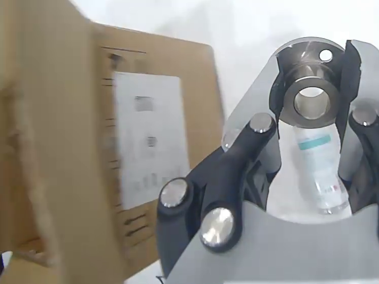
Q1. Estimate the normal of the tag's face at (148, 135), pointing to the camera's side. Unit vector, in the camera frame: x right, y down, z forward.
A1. (0.69, -0.12, -0.72)

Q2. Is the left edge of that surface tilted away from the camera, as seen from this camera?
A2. No.

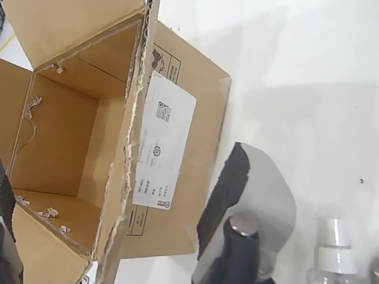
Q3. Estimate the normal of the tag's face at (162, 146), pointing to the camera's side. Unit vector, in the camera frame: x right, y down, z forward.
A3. (0.81, 0.09, -0.58)

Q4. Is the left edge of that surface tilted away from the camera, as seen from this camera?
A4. No.

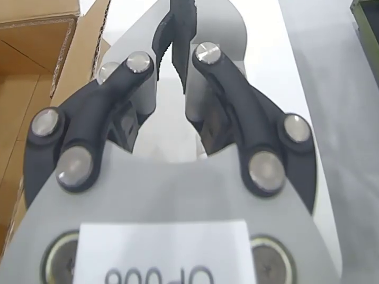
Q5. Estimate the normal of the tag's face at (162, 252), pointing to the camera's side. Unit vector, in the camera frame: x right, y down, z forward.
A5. (0.04, -0.47, -0.88)

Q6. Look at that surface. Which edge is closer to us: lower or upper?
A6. Lower.

